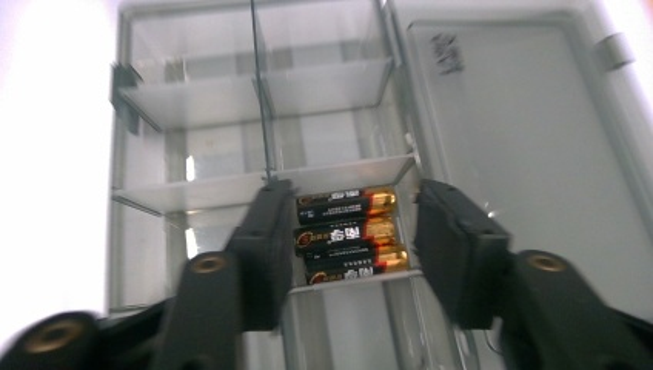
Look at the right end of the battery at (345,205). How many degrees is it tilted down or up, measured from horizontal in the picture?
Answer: up by 8 deg
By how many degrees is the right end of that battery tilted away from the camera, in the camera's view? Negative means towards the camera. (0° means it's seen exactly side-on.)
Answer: 7
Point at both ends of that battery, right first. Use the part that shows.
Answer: (395,198) and (297,211)
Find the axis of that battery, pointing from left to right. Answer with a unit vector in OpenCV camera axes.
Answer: x=0.99, y=-0.13, z=0.06
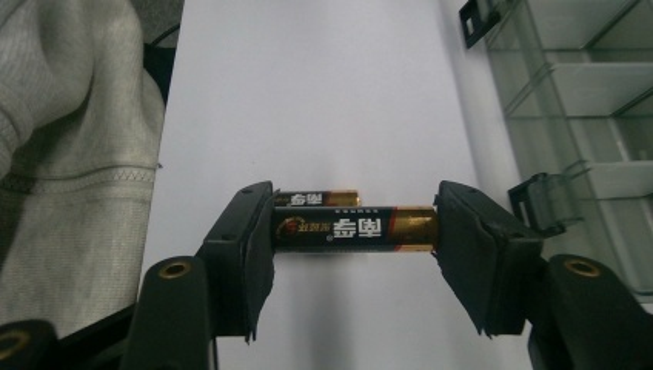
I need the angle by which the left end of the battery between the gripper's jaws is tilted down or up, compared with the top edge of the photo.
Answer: 0 deg
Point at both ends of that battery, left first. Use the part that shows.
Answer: (271,229) and (437,230)
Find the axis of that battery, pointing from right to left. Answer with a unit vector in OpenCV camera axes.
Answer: x=-1.00, y=0.00, z=0.01
